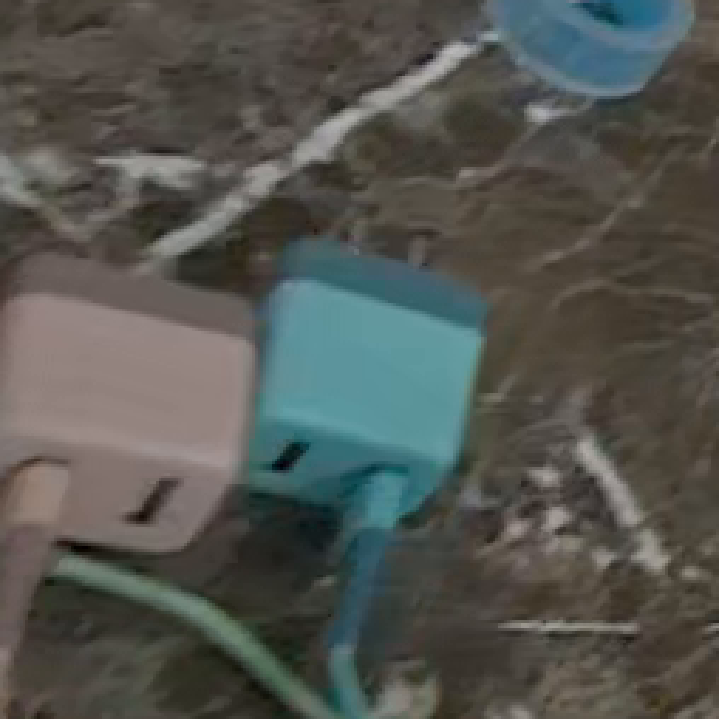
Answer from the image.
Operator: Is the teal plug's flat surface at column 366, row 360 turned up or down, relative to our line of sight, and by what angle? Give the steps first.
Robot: Normal (right, down, forward): [0.40, -0.51, -0.76]
Result: 34 degrees up.
